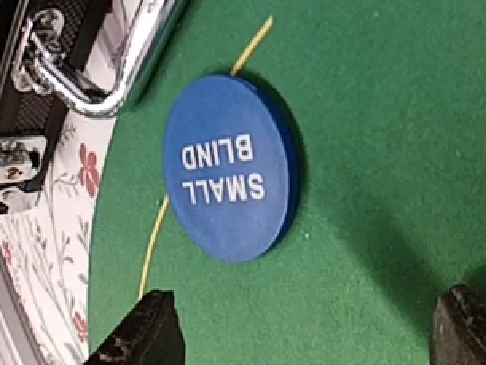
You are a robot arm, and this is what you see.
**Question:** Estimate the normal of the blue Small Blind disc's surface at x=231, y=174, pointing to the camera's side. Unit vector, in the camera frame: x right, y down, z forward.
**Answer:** x=-0.72, y=0.13, z=-0.68

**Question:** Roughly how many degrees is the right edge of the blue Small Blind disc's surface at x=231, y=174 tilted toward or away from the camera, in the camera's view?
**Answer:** toward the camera by 48°

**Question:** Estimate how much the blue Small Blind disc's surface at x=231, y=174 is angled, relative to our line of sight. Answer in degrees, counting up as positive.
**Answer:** -10

